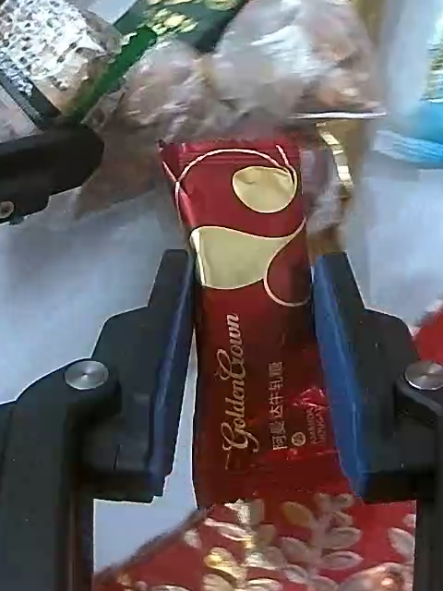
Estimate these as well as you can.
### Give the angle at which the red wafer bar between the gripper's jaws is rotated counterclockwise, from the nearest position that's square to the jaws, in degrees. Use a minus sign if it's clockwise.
7

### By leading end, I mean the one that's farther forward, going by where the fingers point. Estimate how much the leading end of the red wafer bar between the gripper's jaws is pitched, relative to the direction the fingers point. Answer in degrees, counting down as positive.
-52

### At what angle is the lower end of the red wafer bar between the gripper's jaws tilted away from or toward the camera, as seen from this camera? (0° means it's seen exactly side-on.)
Toward the camera by 5°.

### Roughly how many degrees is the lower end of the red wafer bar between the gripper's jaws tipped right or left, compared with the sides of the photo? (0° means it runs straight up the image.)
Right by 5°.

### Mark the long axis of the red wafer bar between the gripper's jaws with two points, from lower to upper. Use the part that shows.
272,502 and 237,134

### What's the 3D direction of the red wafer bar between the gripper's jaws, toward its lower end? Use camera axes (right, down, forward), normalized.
(0.08, 0.99, -0.13)

